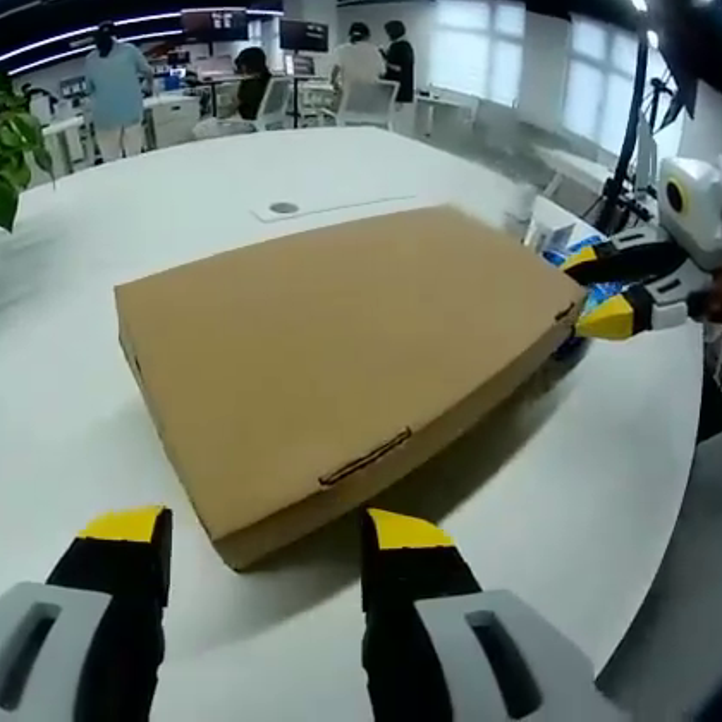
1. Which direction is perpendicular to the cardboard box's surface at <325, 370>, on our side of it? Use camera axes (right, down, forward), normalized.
[0.18, -0.67, -0.72]
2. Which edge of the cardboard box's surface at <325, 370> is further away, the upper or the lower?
Upper.
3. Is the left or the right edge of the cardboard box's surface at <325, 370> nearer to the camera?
Left.
